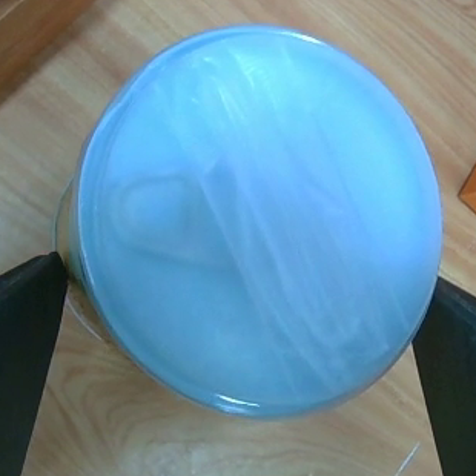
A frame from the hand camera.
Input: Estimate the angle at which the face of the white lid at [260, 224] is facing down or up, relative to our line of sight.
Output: up by 6 degrees
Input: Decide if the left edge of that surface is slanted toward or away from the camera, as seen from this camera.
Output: toward
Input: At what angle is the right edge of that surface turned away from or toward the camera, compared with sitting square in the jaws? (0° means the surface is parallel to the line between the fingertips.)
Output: away by 13 degrees
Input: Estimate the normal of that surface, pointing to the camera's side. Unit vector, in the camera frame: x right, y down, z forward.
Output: [0.21, -0.08, -0.97]
